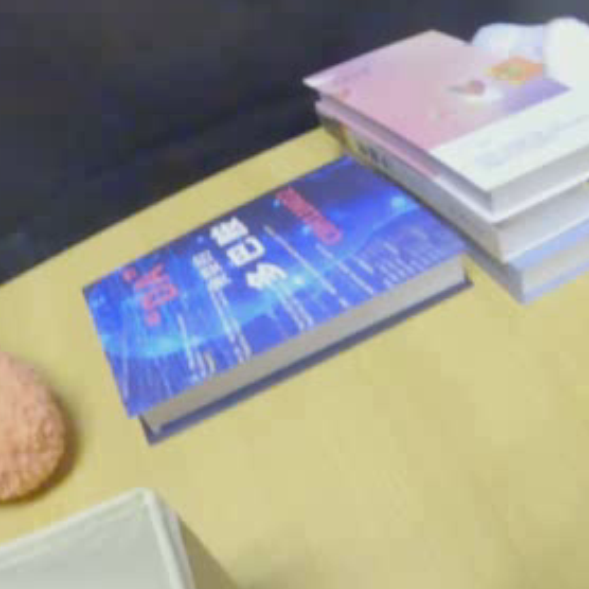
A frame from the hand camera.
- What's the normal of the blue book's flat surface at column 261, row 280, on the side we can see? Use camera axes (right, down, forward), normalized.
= (-0.27, -0.69, -0.67)
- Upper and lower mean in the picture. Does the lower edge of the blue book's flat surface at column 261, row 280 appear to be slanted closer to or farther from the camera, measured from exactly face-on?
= closer
